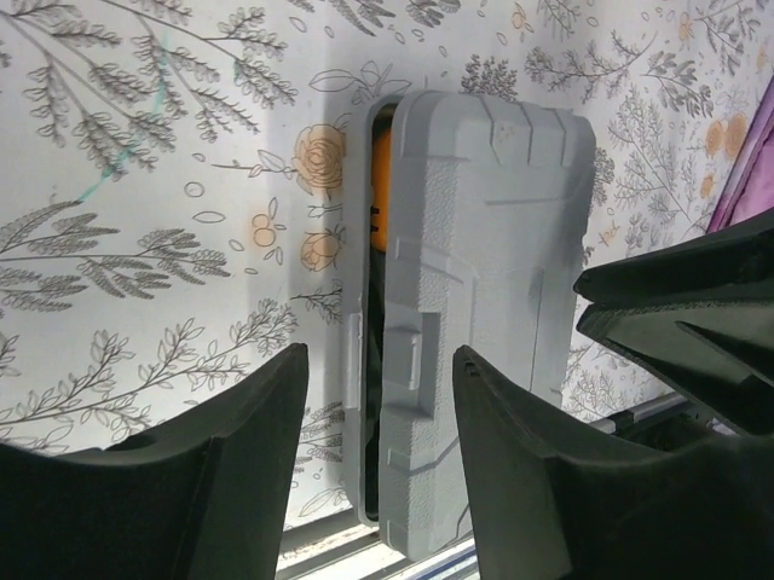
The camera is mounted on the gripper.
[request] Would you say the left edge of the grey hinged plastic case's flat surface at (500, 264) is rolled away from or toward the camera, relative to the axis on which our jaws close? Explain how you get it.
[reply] Normal (right, down, forward): x=0.65, y=0.22, z=-0.72
Line between the fingertips: x=1.00, y=0.00, z=0.00
Result: toward
